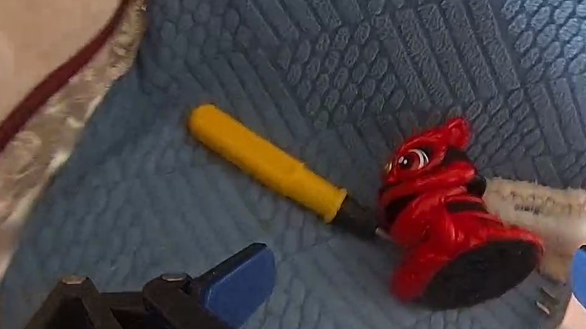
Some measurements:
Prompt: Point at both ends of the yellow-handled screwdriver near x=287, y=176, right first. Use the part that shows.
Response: x=386, y=237 and x=191, y=112

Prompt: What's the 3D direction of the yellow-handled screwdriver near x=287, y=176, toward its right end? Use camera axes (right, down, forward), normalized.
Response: x=0.85, y=0.53, z=0.00

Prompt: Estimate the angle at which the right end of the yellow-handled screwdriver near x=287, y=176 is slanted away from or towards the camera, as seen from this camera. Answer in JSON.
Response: {"direction": "none", "degrees": 0}

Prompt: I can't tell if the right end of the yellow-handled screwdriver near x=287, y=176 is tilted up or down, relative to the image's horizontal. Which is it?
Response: down

